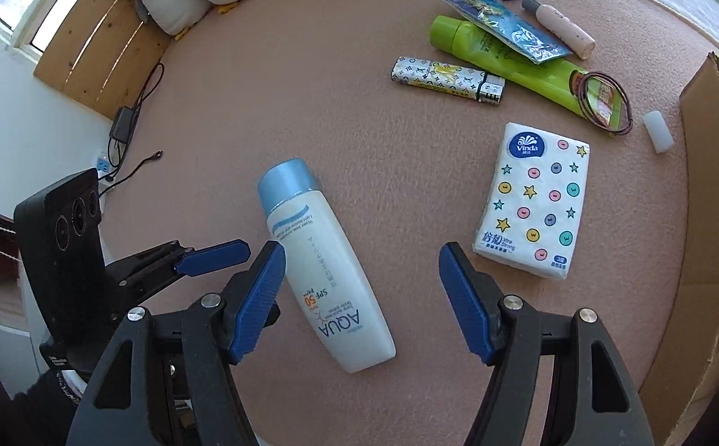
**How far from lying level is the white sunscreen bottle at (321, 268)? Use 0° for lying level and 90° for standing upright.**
3 degrees

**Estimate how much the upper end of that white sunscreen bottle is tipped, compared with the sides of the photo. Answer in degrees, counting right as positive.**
-26

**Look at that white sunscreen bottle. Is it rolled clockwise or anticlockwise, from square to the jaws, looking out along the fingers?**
anticlockwise

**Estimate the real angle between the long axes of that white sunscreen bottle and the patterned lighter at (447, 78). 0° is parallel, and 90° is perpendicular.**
36 degrees

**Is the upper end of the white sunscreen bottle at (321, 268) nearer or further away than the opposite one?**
further away

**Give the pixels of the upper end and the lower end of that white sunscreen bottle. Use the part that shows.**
(276, 164) and (374, 367)

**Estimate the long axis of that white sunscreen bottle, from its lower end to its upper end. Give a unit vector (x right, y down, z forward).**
(-0.45, -0.86, 0.25)

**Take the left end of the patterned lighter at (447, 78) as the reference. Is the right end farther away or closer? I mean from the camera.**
closer

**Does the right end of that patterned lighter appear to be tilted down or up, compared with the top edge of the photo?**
down

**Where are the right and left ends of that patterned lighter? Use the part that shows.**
(502, 93) and (392, 67)

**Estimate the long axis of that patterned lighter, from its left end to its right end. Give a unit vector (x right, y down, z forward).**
(0.84, 0.40, -0.38)

